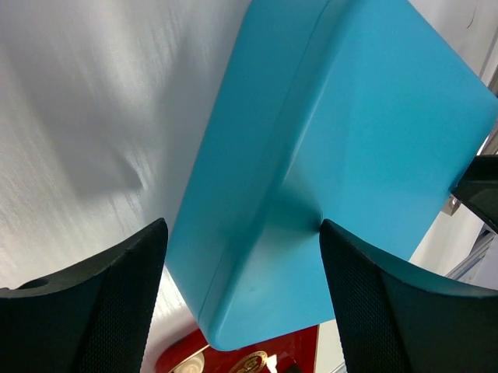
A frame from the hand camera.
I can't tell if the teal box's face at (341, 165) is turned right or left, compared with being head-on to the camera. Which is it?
Right.
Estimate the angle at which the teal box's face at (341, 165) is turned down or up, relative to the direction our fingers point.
19° up.
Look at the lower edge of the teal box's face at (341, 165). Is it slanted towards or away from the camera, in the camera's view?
Away.
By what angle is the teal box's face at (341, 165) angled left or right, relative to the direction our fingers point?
33° right.
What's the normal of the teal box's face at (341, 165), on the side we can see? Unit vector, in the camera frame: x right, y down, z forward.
x=0.54, y=0.43, z=-0.72
